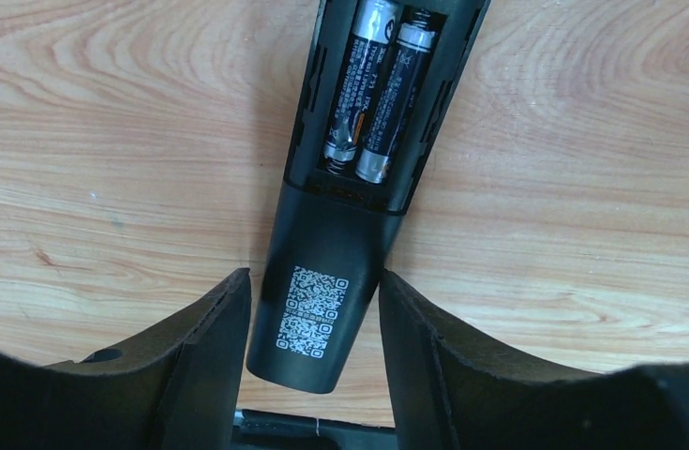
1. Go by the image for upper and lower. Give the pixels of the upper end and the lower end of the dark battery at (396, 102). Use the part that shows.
(428, 11) and (368, 181)
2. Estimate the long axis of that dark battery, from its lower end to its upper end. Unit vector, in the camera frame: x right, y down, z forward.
[0.28, -0.83, -0.48]
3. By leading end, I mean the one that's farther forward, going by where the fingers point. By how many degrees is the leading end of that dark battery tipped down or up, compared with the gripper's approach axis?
up by 71 degrees
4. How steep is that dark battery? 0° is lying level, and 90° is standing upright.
2 degrees
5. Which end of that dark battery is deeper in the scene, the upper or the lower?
the lower end
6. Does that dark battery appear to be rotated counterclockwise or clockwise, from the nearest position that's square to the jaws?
clockwise
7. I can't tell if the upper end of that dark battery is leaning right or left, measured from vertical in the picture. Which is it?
right
